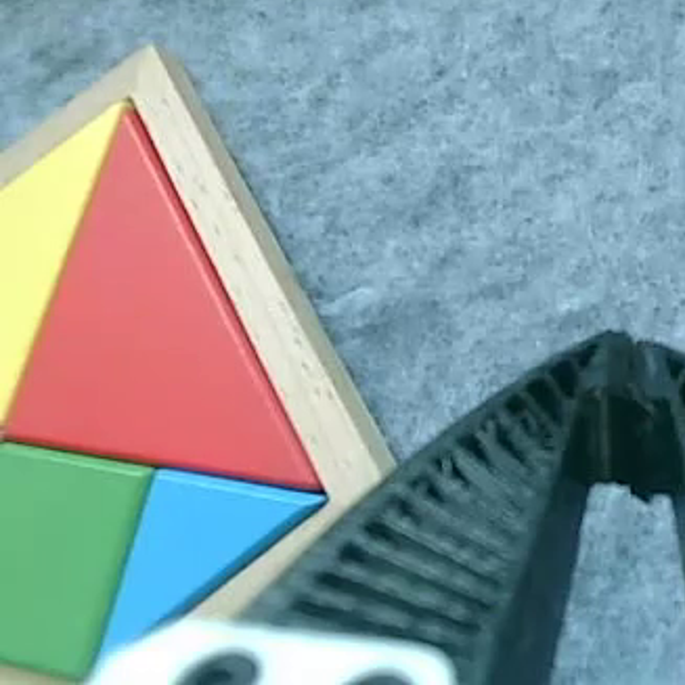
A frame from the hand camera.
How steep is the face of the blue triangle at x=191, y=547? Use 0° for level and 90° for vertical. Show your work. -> Normal (right, down, forward): [-0.52, -0.20, -0.83]
Up: [-0.54, -0.22, -0.81]
Result: 2°
